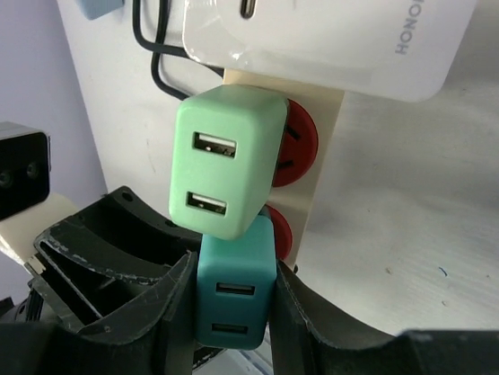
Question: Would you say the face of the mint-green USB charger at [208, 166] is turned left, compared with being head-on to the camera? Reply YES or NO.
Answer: YES

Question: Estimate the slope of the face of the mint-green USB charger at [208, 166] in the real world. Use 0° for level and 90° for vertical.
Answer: 36 deg.

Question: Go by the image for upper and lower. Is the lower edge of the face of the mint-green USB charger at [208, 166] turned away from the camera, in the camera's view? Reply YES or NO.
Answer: YES

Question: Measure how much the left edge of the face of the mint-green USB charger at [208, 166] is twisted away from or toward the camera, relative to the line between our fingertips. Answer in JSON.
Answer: {"direction": "away", "degrees": 19}

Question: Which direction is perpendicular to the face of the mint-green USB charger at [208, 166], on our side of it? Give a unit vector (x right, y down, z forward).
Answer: (-0.29, 0.30, -0.91)

